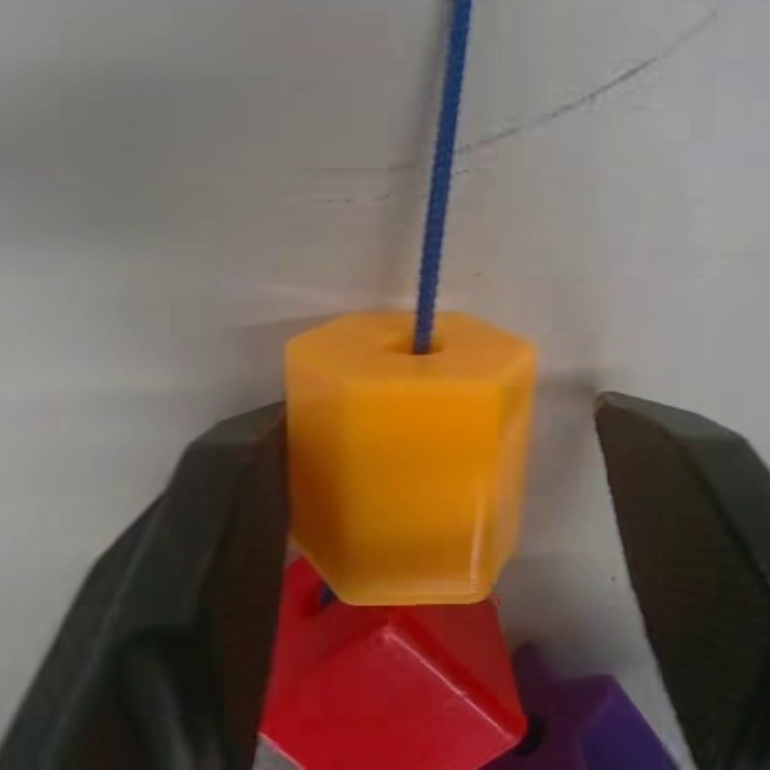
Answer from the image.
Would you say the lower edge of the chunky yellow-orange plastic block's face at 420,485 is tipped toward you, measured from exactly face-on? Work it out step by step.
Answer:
Normal (right, down, forward): x=0.03, y=0.31, z=-0.95
Result: no
